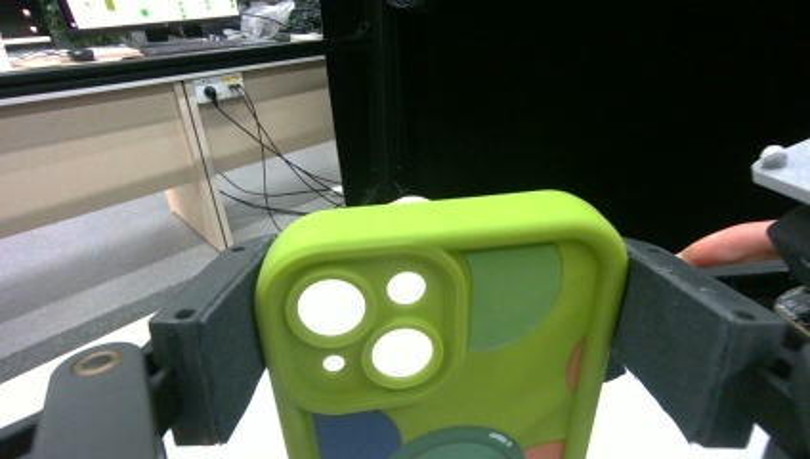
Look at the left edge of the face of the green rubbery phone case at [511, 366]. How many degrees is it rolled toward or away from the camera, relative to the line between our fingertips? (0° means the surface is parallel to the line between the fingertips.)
6 degrees toward

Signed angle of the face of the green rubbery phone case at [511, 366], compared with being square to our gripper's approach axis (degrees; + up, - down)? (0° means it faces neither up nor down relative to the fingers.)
-1

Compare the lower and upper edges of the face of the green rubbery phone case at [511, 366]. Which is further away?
lower

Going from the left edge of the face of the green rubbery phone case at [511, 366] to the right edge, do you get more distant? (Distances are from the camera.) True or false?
true

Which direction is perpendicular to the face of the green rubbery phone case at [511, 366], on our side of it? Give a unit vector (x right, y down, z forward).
x=0.11, y=0.32, z=-0.94

